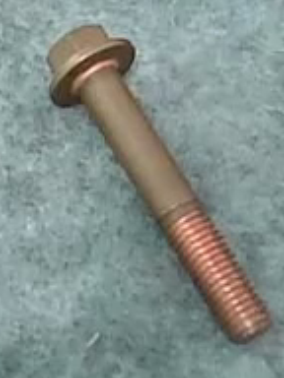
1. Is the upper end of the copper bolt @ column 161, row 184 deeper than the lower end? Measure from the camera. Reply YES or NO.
YES
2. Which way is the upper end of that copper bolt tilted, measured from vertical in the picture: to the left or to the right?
Left
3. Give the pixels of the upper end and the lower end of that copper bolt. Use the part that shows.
column 68, row 33 and column 255, row 336
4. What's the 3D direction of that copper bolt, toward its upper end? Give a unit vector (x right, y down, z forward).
x=-0.50, y=-0.82, z=0.29
